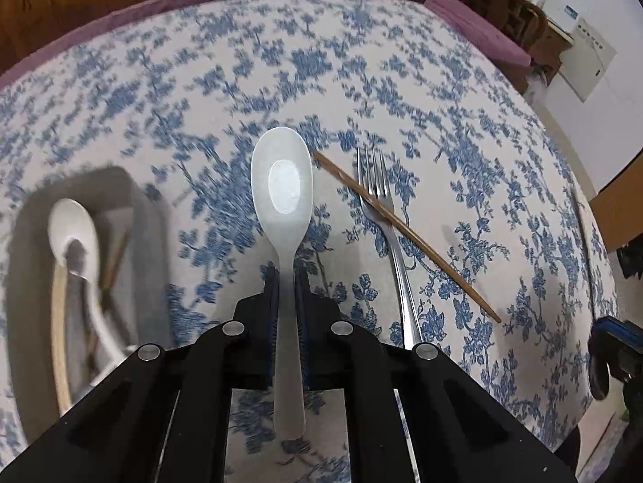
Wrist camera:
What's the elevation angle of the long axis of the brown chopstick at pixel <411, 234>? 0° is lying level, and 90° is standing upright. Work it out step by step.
Ends: right <500, 322>; left <313, 152>
Axis, left to right (right, down, forward): x=0.73, y=0.67, z=-0.13
Up: x=0.13, y=-0.35, z=-0.93
Result: 1 degree.

